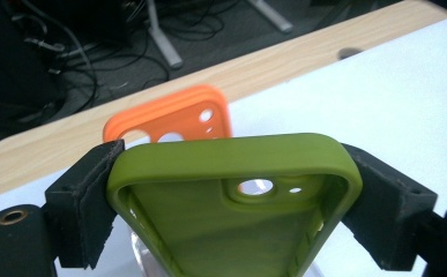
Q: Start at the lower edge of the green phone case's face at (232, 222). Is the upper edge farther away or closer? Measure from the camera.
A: Closer.
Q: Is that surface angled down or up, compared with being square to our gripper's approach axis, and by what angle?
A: 22° down.
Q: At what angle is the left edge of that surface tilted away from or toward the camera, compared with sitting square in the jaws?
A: 0°.
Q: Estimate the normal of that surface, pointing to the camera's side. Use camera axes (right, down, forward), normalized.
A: x=0.06, y=0.64, z=-0.76
